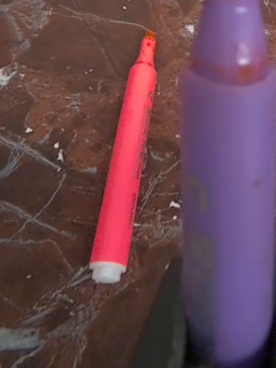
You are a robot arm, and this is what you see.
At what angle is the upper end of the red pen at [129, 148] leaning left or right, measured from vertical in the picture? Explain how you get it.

Ends: upper [149, 31]; lower [106, 283]
Result: 10° right

